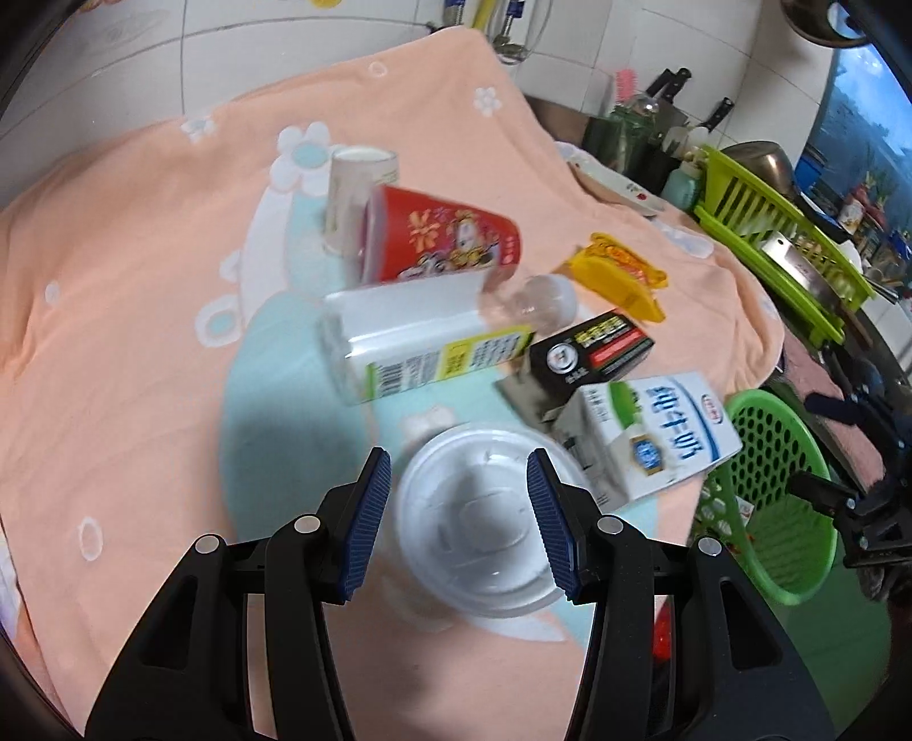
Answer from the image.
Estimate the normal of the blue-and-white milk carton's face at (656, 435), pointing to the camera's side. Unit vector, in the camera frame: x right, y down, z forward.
[0.16, -0.61, -0.77]
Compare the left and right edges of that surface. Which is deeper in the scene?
the right edge
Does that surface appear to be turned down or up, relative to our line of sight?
up
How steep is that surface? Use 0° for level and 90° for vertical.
1°
